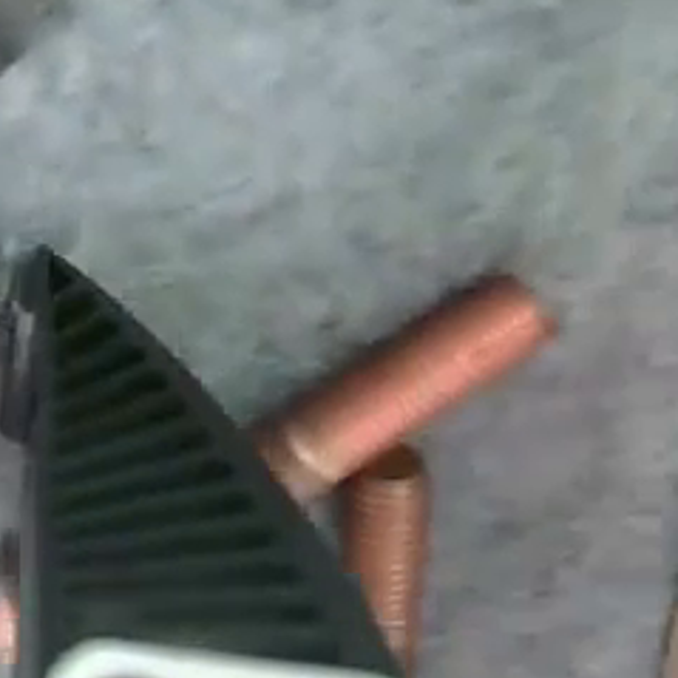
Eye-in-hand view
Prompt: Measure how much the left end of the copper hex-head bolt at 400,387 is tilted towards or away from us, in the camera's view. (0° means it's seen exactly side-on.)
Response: 4 degrees away

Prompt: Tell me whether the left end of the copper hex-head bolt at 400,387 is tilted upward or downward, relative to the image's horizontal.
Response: down

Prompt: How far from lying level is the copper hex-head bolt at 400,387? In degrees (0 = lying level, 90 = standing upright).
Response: 5 degrees

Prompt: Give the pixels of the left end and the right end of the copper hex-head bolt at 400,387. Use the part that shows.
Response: 273,473 and 534,297

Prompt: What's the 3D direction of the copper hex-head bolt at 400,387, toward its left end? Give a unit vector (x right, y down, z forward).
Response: x=-0.79, y=0.60, z=0.08

